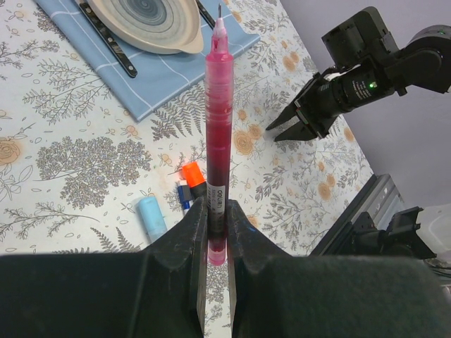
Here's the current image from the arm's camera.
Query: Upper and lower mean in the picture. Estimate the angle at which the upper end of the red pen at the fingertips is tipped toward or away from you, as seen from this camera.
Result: 38 deg toward
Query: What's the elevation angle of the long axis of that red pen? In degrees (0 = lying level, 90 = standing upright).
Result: 45 deg
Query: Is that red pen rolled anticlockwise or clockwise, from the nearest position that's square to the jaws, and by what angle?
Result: 1 deg clockwise
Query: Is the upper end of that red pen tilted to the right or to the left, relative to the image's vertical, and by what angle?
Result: 1 deg right
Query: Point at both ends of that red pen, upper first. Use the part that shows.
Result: [221, 5] and [216, 265]
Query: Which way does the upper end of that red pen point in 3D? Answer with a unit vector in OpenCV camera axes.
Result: (0.03, -0.81, -0.59)
